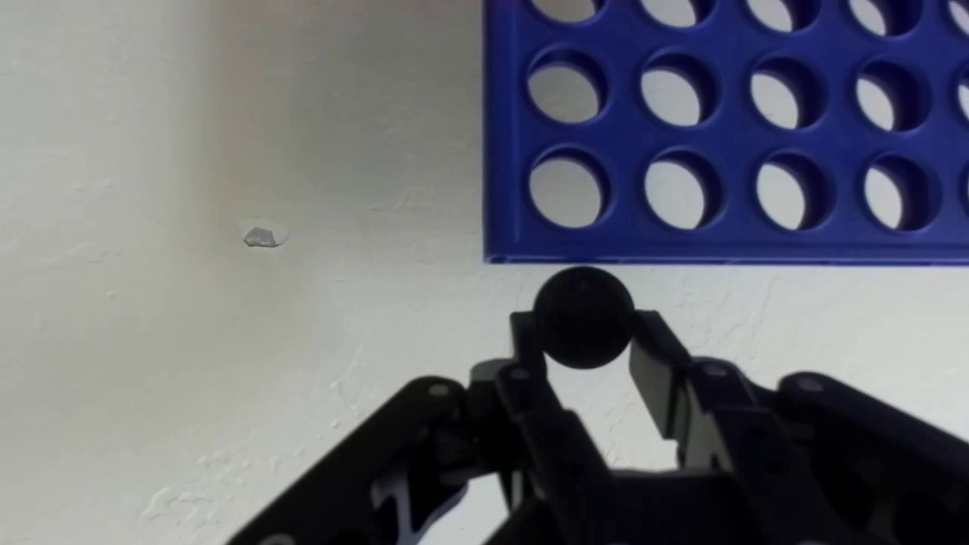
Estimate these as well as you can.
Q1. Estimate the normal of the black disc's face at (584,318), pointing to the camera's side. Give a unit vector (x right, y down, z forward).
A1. x=0.02, y=-0.06, z=-1.00

